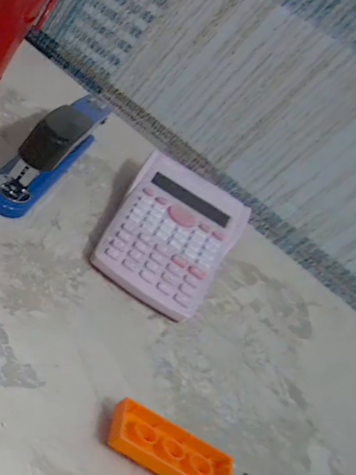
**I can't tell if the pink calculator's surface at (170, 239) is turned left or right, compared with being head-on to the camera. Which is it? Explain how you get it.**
Normal (right, down, forward): (0.60, -0.62, -0.50)
Result: right

